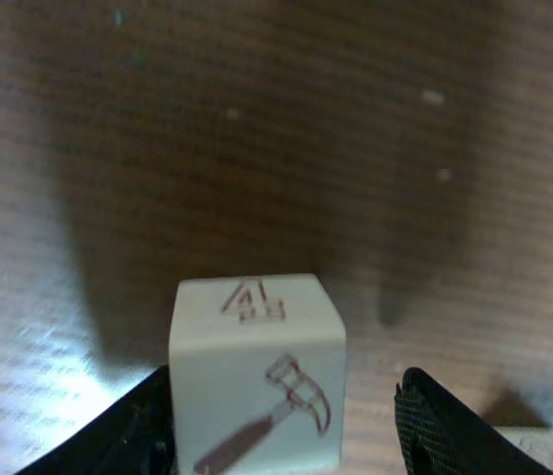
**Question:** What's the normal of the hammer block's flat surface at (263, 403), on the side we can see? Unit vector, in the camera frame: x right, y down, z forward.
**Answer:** (0.13, 0.17, -0.98)

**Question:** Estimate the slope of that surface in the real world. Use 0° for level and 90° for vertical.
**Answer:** 7 degrees

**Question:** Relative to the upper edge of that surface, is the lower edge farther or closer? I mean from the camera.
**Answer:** Farther

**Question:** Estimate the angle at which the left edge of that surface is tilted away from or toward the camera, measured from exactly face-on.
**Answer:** 7 degrees toward the camera

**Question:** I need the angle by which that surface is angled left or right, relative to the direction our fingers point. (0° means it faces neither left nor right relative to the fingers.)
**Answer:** 10 degrees right

